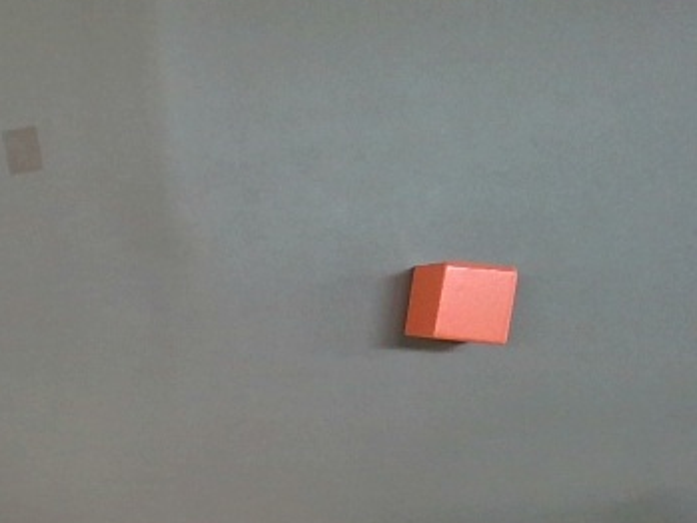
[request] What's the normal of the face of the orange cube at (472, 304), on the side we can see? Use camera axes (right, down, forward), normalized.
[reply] x=0.29, y=-0.10, z=-0.95
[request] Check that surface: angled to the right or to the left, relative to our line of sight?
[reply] To the right.
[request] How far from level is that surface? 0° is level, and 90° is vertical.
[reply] 3°.
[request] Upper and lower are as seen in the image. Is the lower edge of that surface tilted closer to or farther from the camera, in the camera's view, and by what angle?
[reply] Closer to the camera by 3°.
